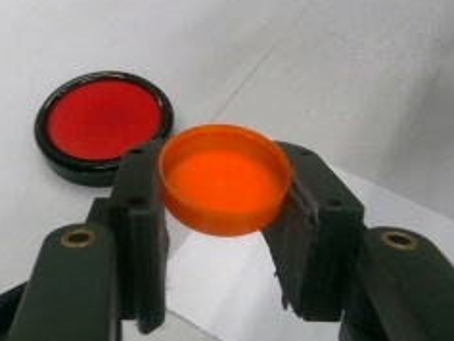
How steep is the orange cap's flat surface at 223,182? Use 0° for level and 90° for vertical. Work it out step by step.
Normal (right, down, forward): (0.06, -0.66, -0.75)
Up: (0.08, -0.62, -0.78)
Result: 3 deg.
